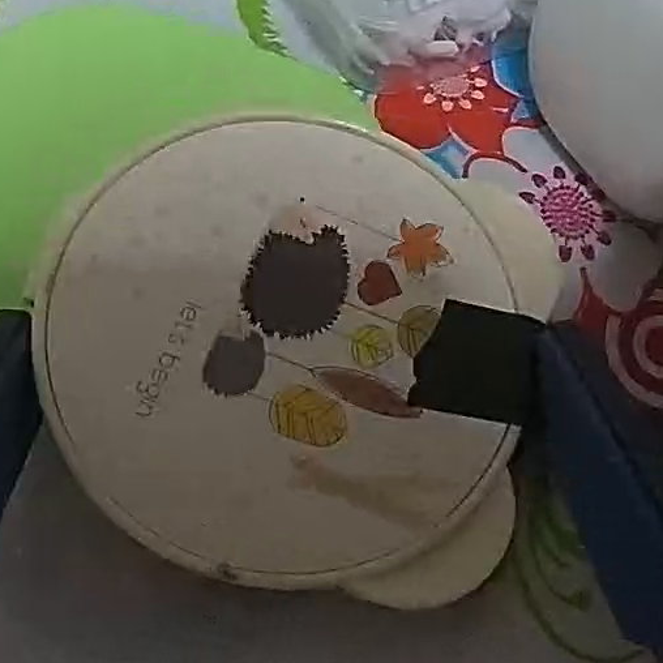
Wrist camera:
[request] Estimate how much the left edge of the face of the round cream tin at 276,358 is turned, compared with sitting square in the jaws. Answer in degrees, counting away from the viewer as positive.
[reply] -6
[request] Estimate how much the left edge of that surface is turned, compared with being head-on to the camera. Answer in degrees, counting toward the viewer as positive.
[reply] 7
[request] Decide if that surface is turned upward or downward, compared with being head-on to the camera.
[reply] up
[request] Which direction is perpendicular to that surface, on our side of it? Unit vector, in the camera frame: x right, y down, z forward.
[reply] (0.18, -0.28, -0.94)
